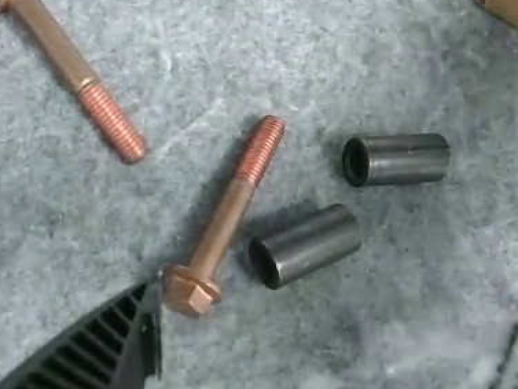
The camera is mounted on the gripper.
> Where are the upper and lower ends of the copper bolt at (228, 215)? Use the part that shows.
(278, 118) and (178, 312)
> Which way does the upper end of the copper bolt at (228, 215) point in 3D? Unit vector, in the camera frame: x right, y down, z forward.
[0.38, -0.78, 0.49]
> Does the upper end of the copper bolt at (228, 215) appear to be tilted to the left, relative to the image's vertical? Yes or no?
no
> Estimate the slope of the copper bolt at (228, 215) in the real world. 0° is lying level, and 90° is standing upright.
5 deg
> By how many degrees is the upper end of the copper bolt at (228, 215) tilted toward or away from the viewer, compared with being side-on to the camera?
27 deg away
